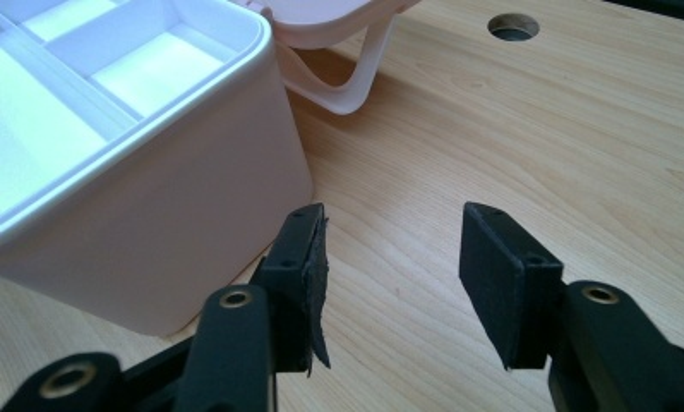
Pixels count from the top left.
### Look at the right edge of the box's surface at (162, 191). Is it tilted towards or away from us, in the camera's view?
Away from us

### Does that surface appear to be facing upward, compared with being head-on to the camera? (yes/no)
No

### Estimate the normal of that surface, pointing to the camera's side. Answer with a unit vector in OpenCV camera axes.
x=0.74, y=0.52, z=-0.42

